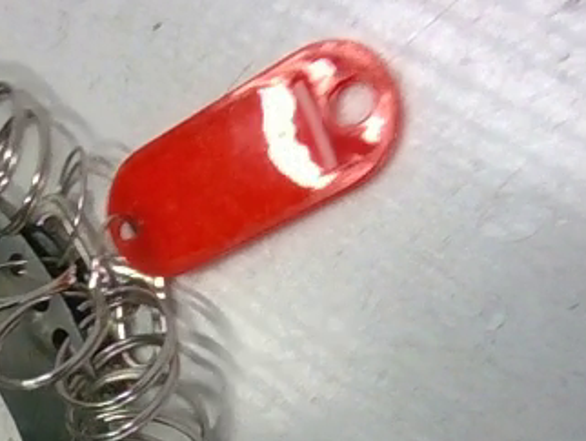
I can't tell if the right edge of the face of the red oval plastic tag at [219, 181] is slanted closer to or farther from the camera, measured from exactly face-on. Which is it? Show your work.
Normal (right, down, forward): x=-0.29, y=-0.07, z=-0.96
Result: Closer.

